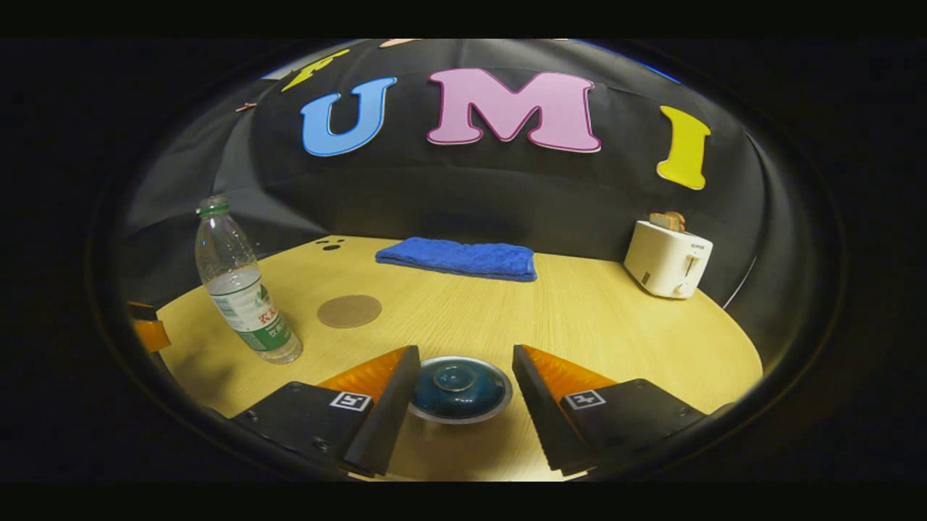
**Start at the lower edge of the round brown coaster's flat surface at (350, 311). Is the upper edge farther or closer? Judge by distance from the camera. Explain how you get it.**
Normal (right, down, forward): (0.06, -0.92, -0.38)
Result: farther

